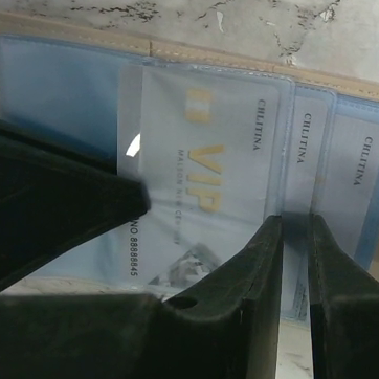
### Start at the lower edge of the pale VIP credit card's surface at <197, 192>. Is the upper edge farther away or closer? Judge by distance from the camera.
Closer

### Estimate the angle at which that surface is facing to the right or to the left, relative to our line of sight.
To the left by 20°

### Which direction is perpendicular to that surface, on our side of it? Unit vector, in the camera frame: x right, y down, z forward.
x=-0.33, y=0.36, z=-0.87

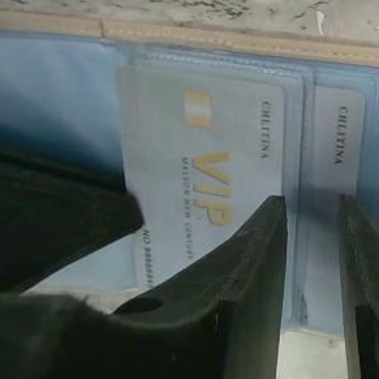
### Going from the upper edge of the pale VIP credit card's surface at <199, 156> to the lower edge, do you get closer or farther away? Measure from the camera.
Farther away

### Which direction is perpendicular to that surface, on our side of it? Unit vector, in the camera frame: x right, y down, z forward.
x=-0.45, y=0.41, z=-0.80

